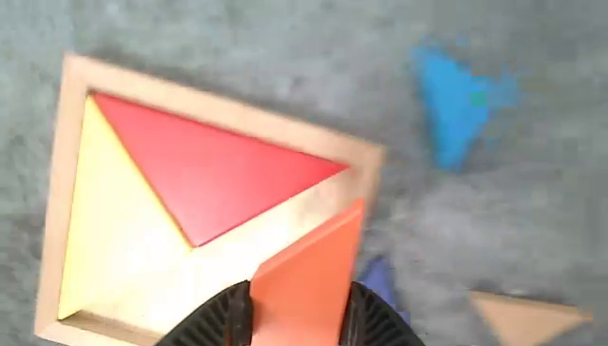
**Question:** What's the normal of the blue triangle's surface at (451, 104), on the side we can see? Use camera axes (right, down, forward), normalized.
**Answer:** (-0.07, 0.20, -0.98)

